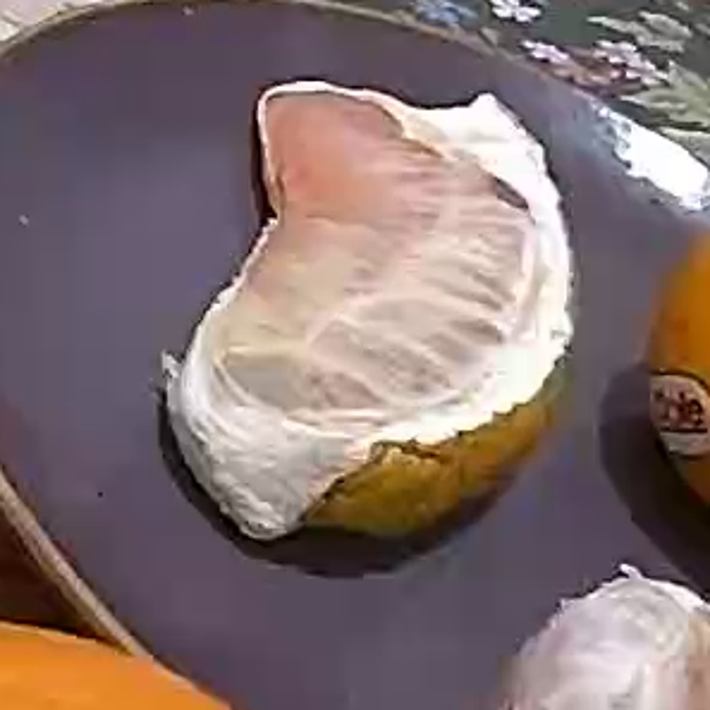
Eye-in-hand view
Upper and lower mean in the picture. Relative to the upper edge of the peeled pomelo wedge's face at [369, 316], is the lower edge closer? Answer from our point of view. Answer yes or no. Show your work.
Normal (right, down, forward): [0.12, -0.78, -0.61]
Result: Yes.
